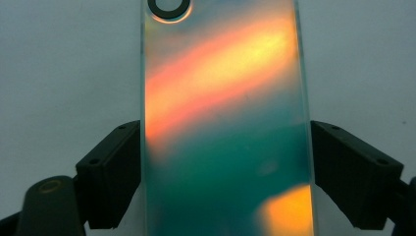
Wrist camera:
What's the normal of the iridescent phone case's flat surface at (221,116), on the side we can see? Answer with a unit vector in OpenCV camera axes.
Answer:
x=0.01, y=-0.12, z=-0.99
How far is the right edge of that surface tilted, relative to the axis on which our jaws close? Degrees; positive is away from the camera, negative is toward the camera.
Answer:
1
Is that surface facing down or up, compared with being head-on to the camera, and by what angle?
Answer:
7° up
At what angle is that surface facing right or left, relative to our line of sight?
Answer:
4° right
